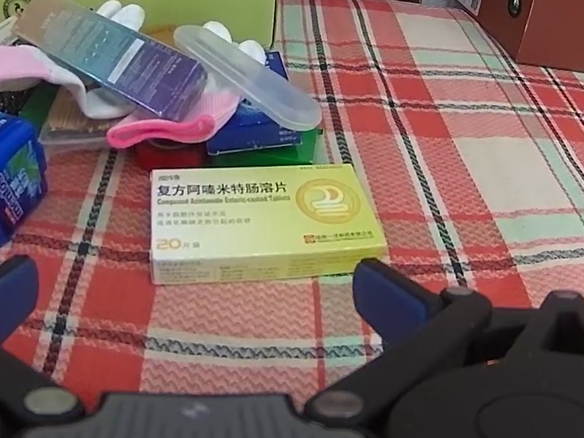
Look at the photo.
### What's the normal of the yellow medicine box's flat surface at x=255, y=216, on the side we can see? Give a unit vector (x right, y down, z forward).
[0.15, -0.69, -0.71]

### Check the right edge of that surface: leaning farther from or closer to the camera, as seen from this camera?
farther

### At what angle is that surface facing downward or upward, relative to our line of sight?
up by 44 degrees

